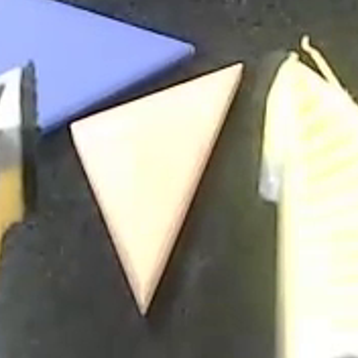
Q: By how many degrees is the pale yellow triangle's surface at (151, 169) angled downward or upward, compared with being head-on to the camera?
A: 14° upward
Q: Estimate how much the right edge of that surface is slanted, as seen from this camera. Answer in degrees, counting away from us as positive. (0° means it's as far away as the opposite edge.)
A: 7
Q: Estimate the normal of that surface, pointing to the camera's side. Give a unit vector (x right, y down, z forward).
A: [0.15, -0.24, -0.96]
